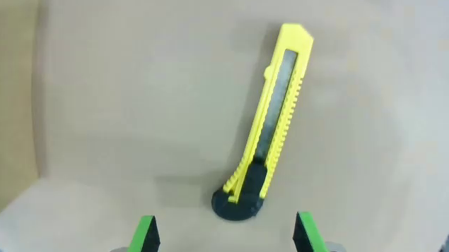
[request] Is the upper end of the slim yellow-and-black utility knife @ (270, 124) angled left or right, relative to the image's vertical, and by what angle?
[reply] 18° right
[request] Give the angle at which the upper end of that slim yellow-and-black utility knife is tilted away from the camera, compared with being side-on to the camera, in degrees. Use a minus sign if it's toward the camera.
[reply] -9
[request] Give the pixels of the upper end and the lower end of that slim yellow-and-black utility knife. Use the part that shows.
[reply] (300, 25) and (235, 222)
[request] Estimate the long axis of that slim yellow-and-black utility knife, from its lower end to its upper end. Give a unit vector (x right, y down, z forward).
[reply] x=0.28, y=-0.94, z=-0.20
